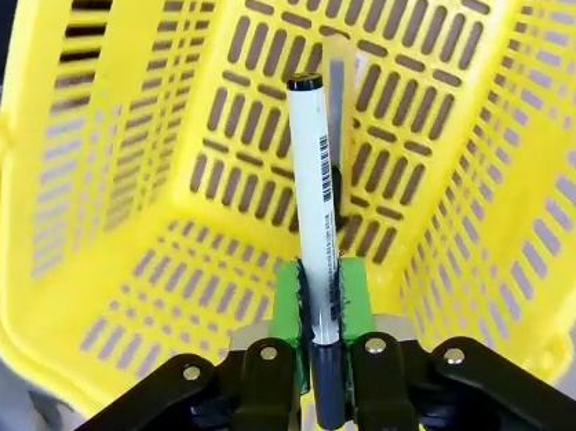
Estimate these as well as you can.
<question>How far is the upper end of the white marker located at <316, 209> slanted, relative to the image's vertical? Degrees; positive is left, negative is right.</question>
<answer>5</answer>
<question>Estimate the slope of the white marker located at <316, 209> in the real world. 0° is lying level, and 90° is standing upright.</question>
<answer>1°</answer>
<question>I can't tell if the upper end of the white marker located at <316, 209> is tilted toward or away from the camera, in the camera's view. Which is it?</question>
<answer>toward</answer>
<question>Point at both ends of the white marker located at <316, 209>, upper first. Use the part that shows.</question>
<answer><303, 74> and <327, 344></answer>
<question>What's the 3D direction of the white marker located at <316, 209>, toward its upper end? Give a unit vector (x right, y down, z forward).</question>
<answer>x=-0.10, y=-0.90, z=-0.43</answer>
